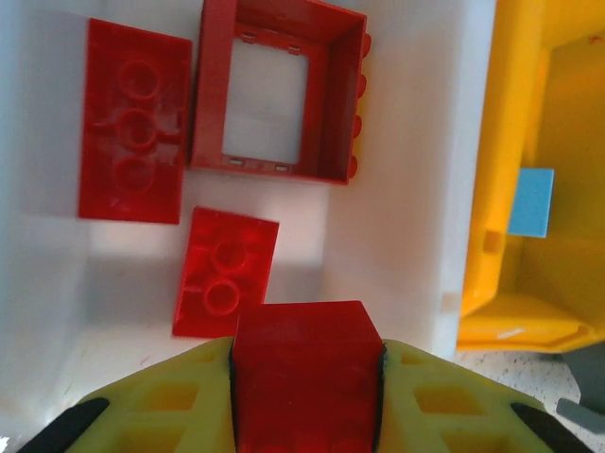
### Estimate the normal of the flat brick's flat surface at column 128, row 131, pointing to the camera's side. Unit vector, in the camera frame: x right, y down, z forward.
[0.34, 0.10, -0.93]

